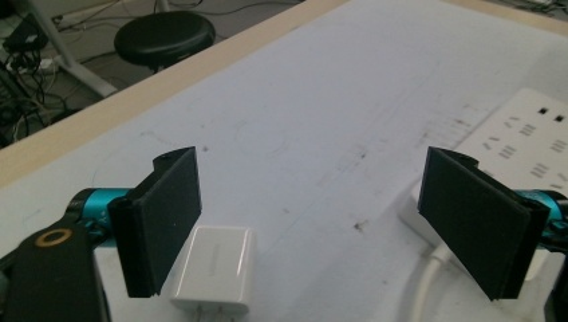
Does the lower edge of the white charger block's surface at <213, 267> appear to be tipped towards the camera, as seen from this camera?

yes

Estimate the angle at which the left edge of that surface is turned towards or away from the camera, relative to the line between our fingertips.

0°

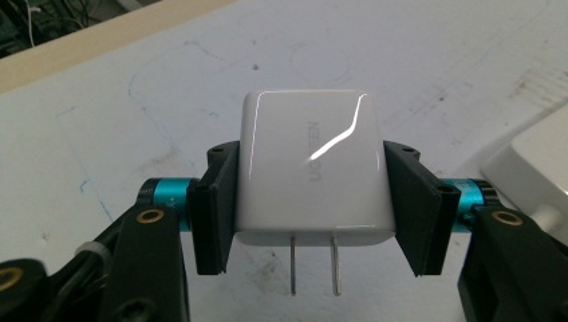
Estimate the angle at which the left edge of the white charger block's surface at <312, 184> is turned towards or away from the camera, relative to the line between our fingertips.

2° away from the camera

